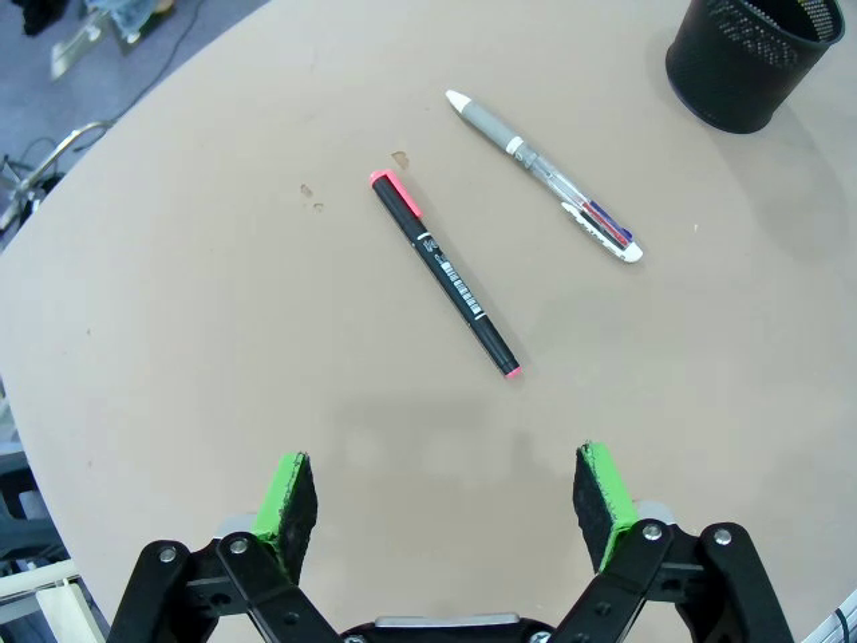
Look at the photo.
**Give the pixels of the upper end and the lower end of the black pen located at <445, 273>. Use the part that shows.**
<375, 171> and <514, 375>

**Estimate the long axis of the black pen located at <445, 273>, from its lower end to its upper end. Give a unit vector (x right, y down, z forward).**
(-0.53, -0.82, 0.20)

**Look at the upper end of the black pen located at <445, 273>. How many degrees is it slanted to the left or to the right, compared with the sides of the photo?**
To the left by 34°

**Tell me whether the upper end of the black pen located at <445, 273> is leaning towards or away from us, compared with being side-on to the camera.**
Away from us

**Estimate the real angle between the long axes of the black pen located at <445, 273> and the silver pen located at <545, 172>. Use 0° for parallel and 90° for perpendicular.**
11°

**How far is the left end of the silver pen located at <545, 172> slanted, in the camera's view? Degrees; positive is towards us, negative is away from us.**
-13

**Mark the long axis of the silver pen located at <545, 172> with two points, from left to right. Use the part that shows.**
<447, 90> and <637, 261>

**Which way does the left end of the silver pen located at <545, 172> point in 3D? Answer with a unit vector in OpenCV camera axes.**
(-0.68, -0.71, 0.17)

